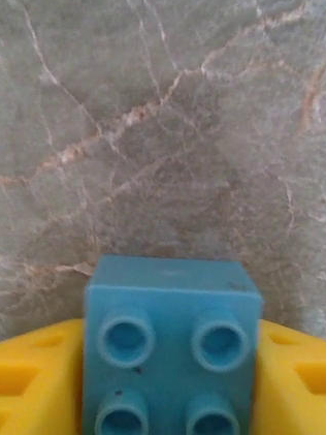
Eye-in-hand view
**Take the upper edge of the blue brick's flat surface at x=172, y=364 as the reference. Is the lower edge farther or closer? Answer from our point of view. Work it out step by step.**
Normal (right, down, forward): x=0.08, y=0.12, z=-0.99
Result: Farther.

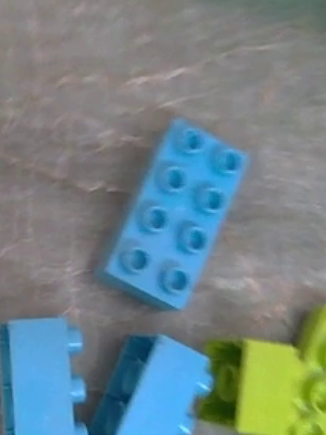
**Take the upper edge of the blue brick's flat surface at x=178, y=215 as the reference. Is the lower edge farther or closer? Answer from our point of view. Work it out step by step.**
Normal (right, down, forward): x=0.38, y=-0.20, z=-0.91
Result: Closer.

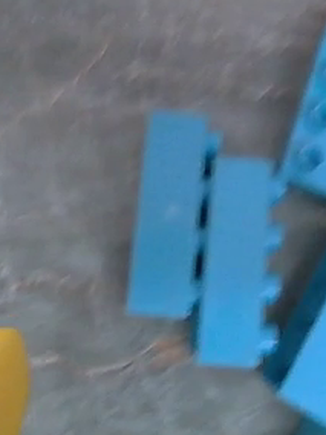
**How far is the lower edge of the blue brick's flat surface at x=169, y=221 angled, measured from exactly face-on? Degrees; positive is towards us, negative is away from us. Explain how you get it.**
Normal (right, down, forward): x=-0.02, y=-0.09, z=-1.00
Result: 5

